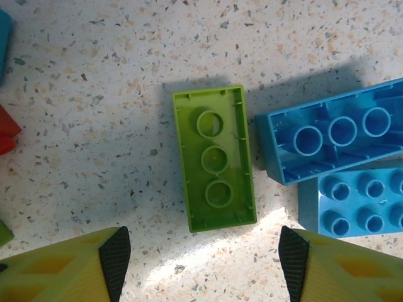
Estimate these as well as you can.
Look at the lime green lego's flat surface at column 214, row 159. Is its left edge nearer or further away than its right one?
Nearer
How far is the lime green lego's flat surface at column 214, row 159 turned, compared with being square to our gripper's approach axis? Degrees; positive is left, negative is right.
-7
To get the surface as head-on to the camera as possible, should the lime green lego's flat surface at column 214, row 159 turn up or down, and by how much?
Turn it up by 7°
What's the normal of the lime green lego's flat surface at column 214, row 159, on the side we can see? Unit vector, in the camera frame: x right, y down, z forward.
x=0.09, y=0.09, z=-0.99
